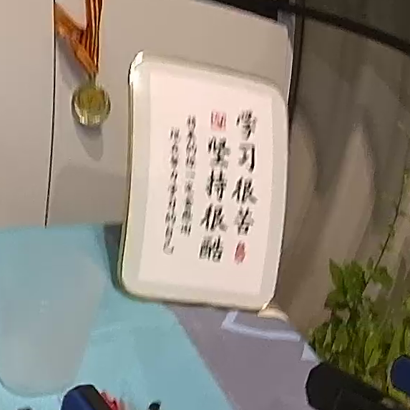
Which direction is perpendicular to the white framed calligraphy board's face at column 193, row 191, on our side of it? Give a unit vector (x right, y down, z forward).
(0.39, 0.01, -0.92)

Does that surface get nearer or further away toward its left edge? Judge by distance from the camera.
nearer

